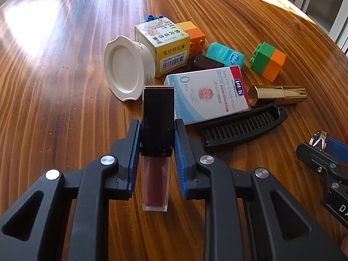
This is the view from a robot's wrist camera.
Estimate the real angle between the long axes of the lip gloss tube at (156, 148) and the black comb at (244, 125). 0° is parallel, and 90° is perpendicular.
80 deg
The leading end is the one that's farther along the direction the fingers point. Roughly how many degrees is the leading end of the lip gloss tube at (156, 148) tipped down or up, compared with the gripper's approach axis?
Up by 72 deg
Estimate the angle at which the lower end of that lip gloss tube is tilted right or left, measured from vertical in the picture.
Left by 1 deg
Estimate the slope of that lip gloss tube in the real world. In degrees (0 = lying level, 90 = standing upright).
40 deg
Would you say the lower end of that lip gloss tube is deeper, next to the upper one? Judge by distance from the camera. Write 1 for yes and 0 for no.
1
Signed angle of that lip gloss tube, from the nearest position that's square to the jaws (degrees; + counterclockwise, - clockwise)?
-1
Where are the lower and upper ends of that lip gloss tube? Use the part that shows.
(155, 211) and (157, 85)
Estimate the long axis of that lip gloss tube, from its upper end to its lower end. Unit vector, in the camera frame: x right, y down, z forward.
(-0.03, 0.97, 0.23)
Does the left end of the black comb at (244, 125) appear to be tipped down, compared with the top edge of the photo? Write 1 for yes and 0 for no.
1
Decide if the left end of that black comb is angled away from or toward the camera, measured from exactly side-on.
Toward
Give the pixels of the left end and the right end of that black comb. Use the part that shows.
(200, 138) and (286, 109)
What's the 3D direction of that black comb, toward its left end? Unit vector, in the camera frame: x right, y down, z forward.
(-0.96, 0.20, -0.20)
